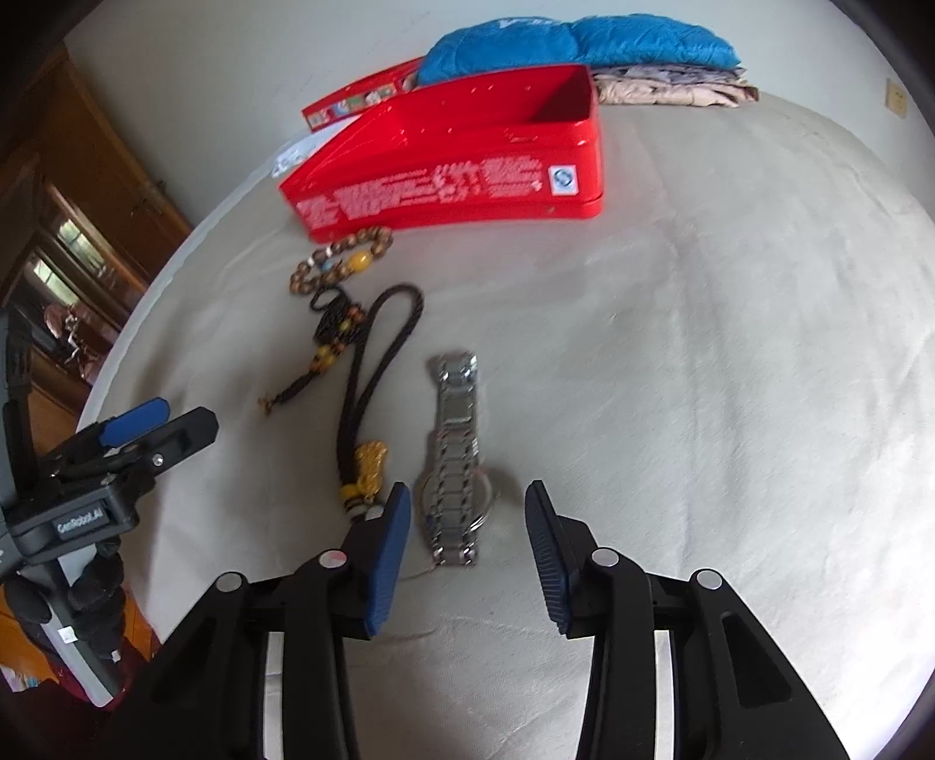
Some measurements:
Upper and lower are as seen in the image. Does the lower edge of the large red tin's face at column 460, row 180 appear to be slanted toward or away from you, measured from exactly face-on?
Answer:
Away
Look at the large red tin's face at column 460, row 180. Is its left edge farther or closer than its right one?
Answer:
Farther
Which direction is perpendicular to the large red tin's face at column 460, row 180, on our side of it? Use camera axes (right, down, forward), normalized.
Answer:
[-0.26, 0.84, -0.48]
